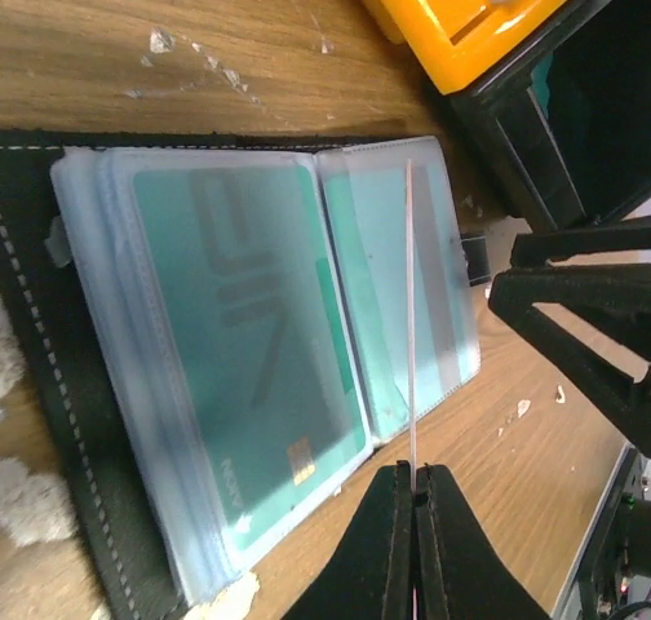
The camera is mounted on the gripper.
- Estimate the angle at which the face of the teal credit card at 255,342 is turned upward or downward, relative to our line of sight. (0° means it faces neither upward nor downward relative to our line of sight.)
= 1° upward
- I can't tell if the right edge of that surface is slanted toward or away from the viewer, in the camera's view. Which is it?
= away from the viewer
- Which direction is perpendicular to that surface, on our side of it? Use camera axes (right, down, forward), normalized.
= x=0.73, y=-0.05, z=-0.68
